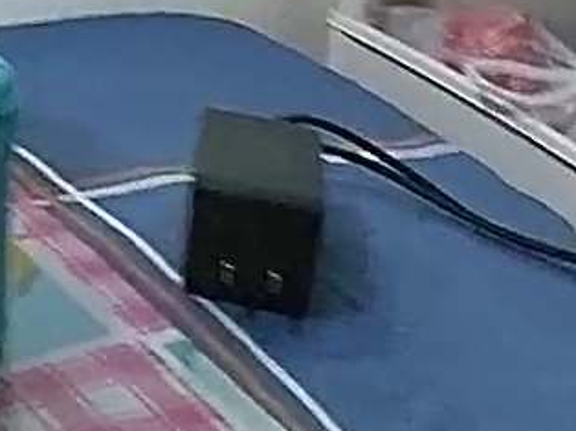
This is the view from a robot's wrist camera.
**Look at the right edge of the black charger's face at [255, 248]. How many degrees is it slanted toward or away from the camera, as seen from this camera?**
0 degrees.

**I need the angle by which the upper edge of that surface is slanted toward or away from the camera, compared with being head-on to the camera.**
Toward by 26 degrees.

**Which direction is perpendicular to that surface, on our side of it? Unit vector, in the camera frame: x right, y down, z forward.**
x=0.02, y=0.41, z=-0.91

